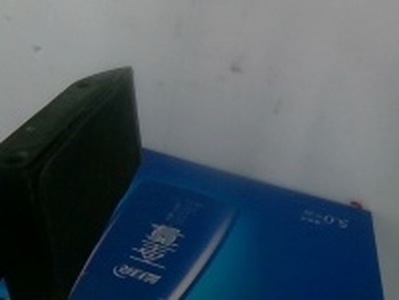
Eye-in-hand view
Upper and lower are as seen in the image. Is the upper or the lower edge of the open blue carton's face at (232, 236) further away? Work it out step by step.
Normal (right, down, forward): [0.15, -0.88, -0.46]
Result: upper
